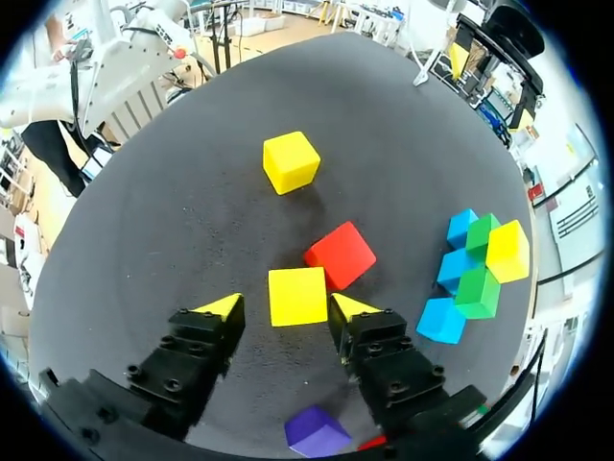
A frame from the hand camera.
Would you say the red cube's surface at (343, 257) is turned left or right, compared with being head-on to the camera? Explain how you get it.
Normal (right, down, forward): x=0.14, y=-0.27, z=-0.95
Result: Right.
